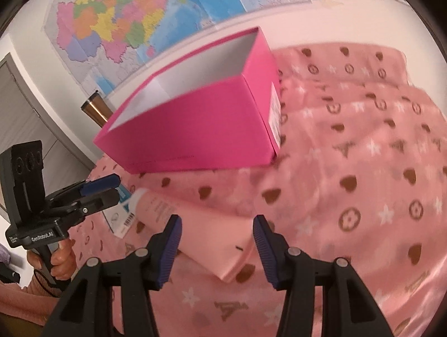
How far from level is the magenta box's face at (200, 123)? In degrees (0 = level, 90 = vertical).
88°
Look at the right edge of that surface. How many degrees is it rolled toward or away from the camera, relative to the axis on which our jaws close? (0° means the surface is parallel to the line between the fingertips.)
Toward the camera by 15°
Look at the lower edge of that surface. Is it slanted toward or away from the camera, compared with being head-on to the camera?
Away from the camera
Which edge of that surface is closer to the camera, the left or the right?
The right edge
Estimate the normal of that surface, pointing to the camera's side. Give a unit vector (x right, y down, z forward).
(-0.25, 0.81, -0.53)
